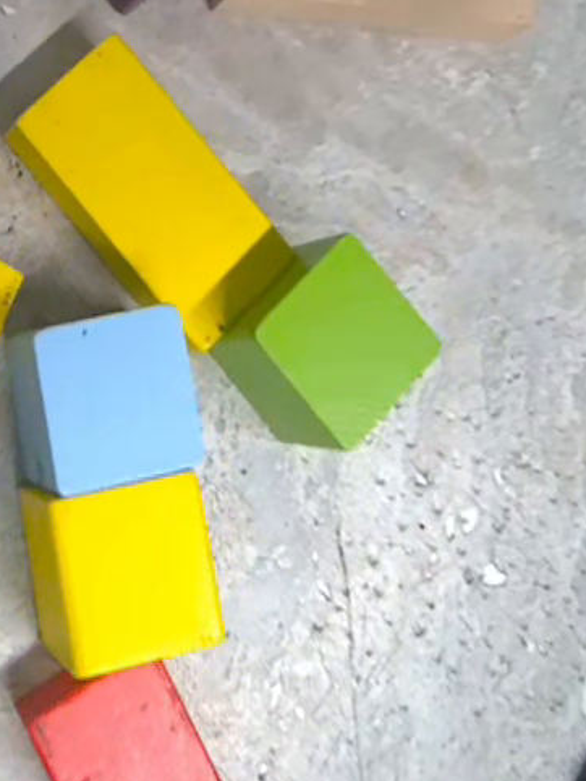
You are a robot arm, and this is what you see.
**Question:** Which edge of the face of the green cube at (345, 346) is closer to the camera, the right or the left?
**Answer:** Left

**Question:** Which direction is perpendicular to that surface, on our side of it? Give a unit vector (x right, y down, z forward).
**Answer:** x=0.41, y=0.00, z=-0.91

